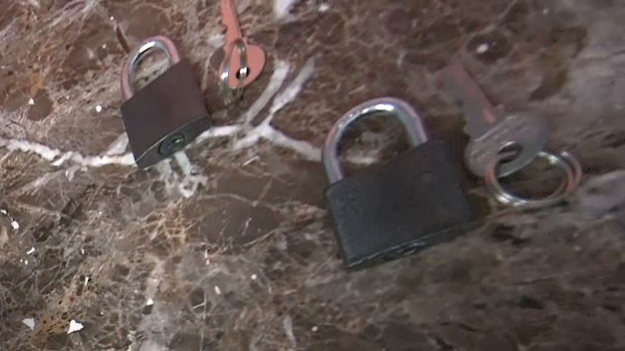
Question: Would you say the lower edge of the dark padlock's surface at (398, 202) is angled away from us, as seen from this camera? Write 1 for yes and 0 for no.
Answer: 0

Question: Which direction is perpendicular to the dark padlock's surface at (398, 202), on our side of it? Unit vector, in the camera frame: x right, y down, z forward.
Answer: x=-0.10, y=-0.40, z=-0.91

